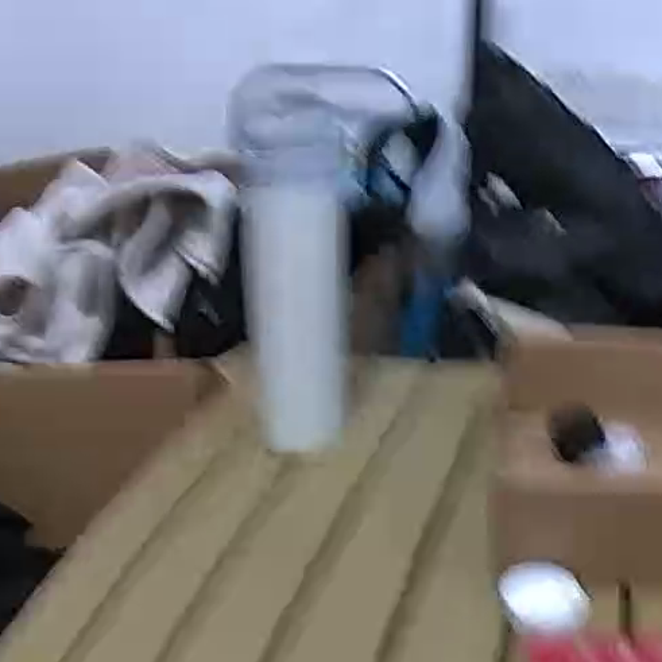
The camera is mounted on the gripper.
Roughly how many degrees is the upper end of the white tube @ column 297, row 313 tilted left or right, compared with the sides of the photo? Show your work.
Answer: Ends: upper column 293, row 175; lower column 307, row 451
Result: 3° left
